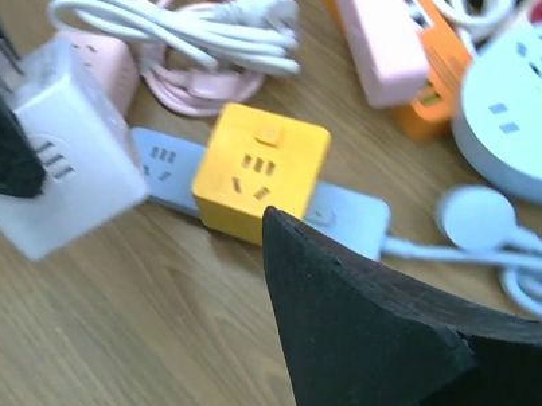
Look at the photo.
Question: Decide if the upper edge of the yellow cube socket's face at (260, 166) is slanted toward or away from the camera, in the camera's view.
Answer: away from the camera

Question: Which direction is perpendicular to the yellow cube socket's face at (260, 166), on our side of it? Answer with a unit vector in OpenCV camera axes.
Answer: x=0.00, y=-0.30, z=-0.96

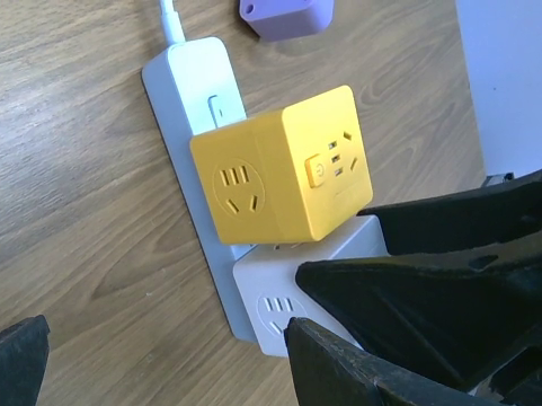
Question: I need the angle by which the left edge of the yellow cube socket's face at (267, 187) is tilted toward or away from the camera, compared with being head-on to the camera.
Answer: away from the camera by 35°

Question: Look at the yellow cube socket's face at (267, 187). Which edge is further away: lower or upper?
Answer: the lower edge

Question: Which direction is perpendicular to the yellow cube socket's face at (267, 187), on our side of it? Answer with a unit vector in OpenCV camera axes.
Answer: x=-0.55, y=0.32, z=-0.78

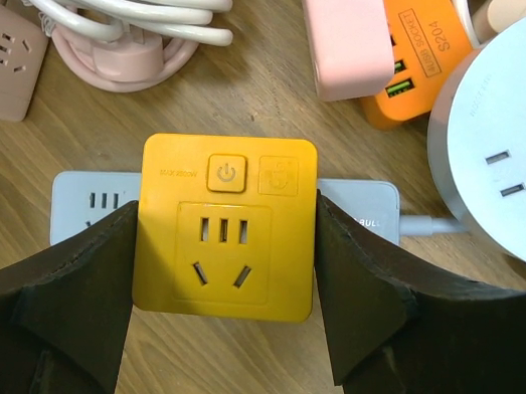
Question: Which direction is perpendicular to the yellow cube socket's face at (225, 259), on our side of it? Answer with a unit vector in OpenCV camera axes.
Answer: x=0.02, y=0.07, z=-1.00

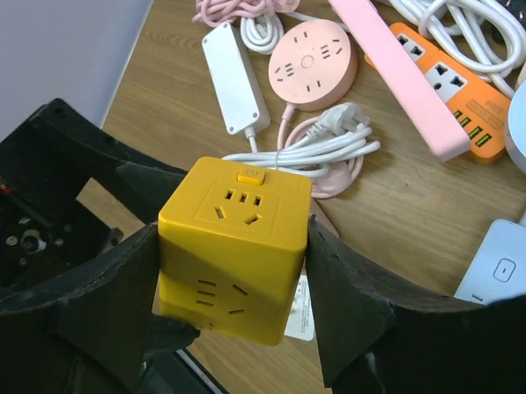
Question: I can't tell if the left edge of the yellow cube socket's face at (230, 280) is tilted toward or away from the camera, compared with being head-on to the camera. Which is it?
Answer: away from the camera

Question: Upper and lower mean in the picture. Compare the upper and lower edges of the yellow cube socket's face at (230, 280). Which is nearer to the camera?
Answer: the upper edge

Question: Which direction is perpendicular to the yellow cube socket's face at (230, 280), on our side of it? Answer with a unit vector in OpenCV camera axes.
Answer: x=-0.14, y=0.50, z=-0.85

